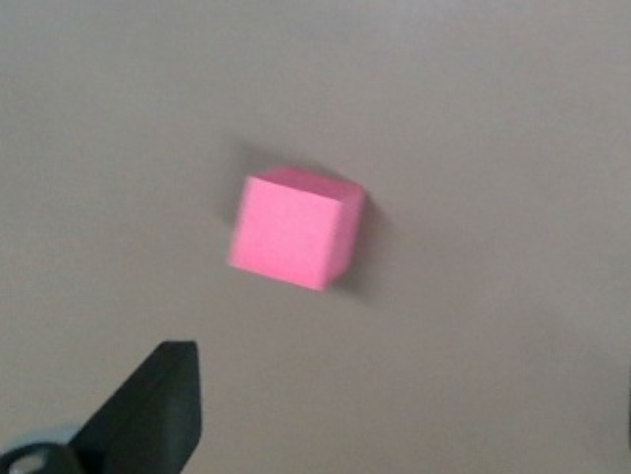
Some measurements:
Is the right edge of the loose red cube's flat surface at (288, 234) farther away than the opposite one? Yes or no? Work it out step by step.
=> Normal (right, down, forward): x=-0.30, y=0.20, z=-0.93
Result: No
